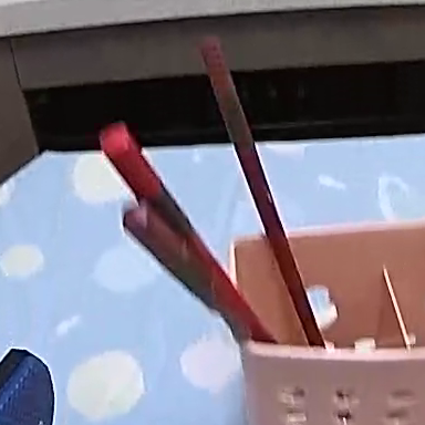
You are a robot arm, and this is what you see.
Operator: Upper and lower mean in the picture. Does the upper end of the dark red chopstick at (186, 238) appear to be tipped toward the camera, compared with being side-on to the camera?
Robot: Yes
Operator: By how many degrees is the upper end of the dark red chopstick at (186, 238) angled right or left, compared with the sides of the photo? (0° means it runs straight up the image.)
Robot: Left by 37 degrees
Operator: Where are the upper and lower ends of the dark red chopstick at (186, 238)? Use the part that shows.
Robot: (107, 127) and (269, 345)
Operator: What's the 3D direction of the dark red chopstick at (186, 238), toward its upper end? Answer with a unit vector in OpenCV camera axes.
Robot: (-0.38, -0.58, -0.72)
